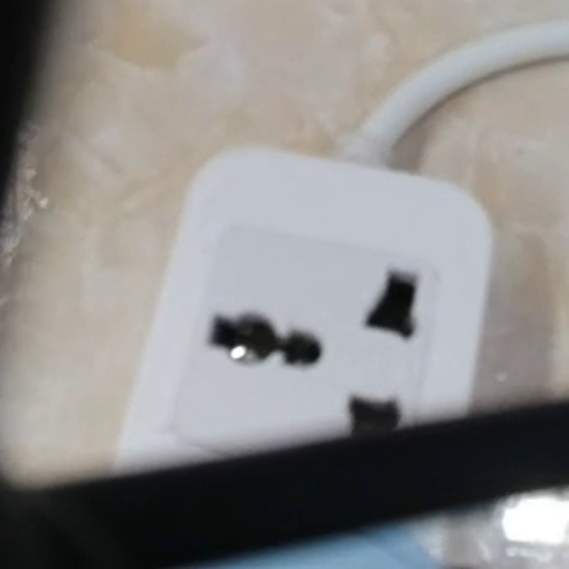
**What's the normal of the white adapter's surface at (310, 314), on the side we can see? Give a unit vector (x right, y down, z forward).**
(-0.04, -0.30, -0.95)

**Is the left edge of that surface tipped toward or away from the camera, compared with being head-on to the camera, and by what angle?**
away by 1°

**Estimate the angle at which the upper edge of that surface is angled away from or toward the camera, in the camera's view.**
away by 16°

